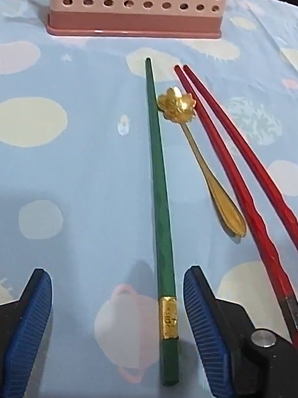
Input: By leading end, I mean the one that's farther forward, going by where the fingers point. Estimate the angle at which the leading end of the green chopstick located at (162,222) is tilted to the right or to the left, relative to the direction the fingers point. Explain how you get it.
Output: Ends: upper (147,57); lower (170,385)
Axis, lower to upper (right, down, forward): [-0.04, -0.80, 0.60]
Fingers: [-0.10, -0.30, 0.95]
Result: to the right by 2°
